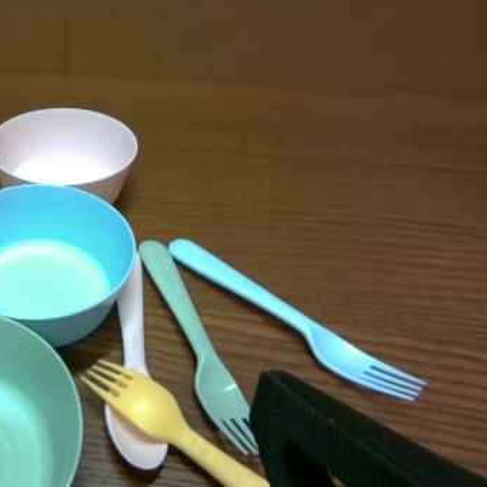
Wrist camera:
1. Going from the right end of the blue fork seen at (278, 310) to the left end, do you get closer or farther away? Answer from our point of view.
Farther away
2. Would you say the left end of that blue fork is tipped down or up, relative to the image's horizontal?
Up
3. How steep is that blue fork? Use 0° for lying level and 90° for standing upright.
0 degrees
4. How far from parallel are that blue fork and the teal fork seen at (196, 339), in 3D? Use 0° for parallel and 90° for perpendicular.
30 degrees
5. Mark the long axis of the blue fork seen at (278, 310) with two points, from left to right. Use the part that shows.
(174, 239) and (412, 401)
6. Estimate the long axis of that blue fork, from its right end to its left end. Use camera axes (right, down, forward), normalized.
(-0.79, -0.53, 0.31)
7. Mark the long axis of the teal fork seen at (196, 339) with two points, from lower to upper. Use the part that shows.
(249, 455) and (150, 239)
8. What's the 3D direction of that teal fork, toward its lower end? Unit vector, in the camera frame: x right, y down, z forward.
(0.41, 0.65, -0.64)
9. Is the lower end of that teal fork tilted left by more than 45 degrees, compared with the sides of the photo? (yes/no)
No
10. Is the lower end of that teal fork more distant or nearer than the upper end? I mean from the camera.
Nearer
